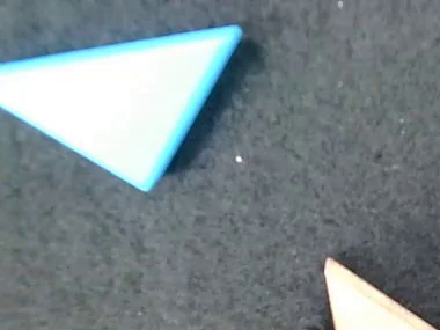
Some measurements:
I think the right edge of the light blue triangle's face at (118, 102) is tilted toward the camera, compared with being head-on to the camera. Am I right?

Yes

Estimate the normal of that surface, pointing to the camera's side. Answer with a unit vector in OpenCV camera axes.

x=-0.26, y=0.21, z=-0.94

